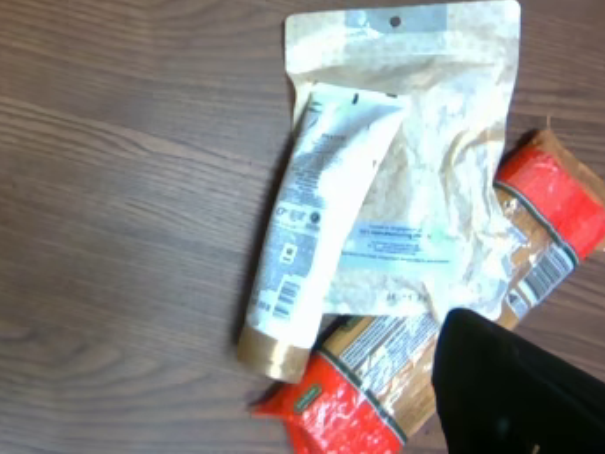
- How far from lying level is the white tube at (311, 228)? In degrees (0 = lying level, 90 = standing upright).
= 1°
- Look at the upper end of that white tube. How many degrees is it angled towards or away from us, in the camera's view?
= 7° away
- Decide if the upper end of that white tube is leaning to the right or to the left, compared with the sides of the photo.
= right
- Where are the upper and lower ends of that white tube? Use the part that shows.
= (357, 85) and (264, 373)
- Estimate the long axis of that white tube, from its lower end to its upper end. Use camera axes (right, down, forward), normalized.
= x=0.32, y=-0.94, z=0.11
